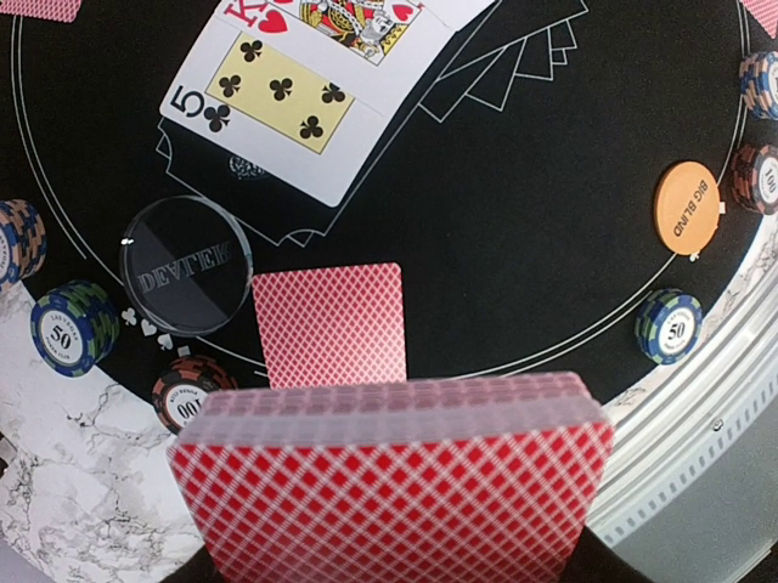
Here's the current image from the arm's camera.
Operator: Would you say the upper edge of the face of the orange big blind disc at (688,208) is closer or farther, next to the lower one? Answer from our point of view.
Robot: closer
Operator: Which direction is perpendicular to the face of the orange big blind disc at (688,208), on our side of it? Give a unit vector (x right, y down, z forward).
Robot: x=0.05, y=0.28, z=-0.96
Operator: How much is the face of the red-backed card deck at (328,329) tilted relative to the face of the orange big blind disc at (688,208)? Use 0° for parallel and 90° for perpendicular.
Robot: 2°
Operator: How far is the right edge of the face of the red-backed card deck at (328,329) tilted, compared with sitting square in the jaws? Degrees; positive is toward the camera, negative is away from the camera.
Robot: -6
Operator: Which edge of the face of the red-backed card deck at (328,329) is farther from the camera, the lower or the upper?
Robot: lower
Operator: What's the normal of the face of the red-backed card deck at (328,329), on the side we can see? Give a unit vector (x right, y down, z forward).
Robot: x=0.08, y=0.30, z=-0.95
